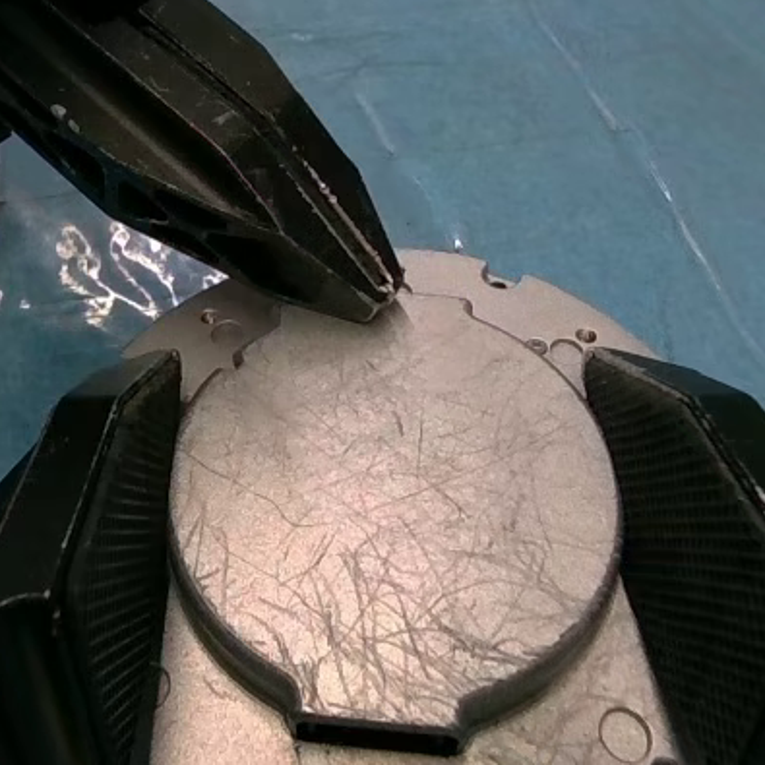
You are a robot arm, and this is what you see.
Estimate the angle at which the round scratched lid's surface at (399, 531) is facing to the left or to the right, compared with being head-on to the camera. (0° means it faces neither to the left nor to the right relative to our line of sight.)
To the right by 6 degrees

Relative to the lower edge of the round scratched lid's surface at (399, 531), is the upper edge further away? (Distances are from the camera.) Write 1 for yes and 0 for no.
1

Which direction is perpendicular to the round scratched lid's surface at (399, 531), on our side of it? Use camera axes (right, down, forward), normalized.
[0.08, -0.63, -0.78]

